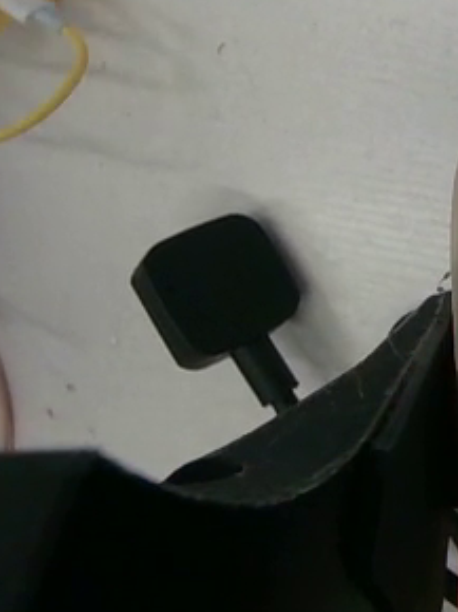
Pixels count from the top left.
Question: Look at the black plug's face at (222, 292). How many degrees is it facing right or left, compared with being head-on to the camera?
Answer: right by 7 degrees

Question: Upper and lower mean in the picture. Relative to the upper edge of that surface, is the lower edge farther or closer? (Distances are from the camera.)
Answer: closer

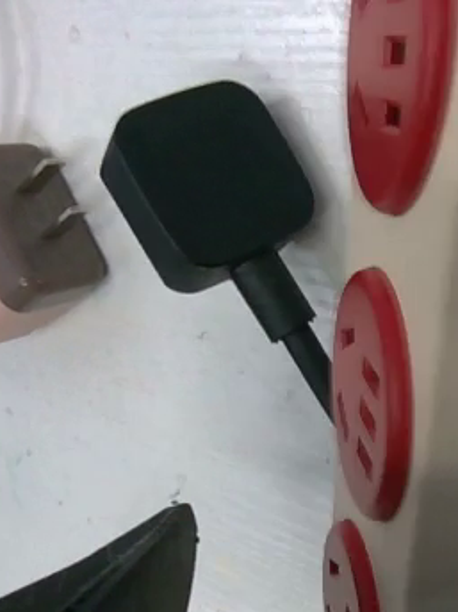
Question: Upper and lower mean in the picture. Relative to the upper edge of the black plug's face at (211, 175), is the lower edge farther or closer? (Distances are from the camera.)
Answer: closer

